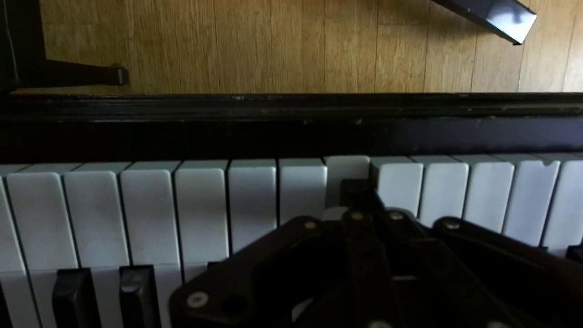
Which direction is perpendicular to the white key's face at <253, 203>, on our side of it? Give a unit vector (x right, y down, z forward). [0.09, 0.27, -0.96]
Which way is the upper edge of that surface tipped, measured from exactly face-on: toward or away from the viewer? Toward.
